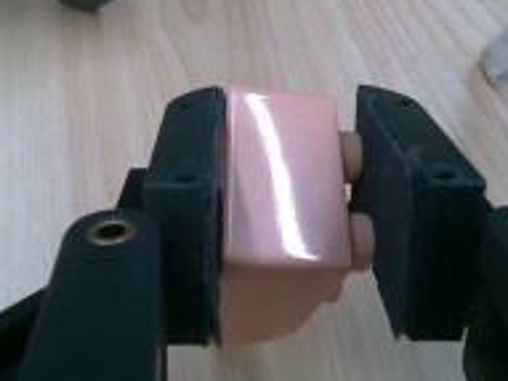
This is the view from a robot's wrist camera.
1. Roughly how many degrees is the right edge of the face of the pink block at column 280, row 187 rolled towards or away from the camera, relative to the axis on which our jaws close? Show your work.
Normal (right, down, forward): x=0.11, y=-0.48, z=-0.87
Line between the fingertips: x=1.00, y=0.00, z=0.03
Result: 5° away
